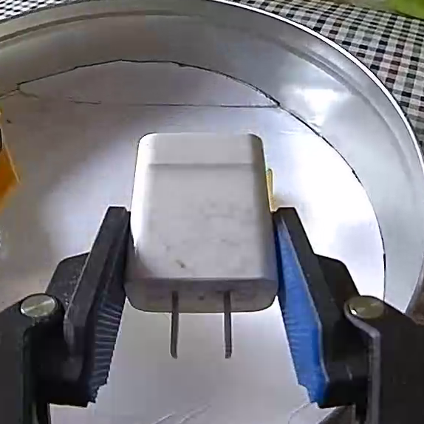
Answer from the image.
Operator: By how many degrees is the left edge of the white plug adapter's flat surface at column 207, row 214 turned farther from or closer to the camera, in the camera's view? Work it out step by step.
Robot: Normal (right, down, forward): x=0.02, y=-0.52, z=-0.85
Result: 1 degree closer to the camera.
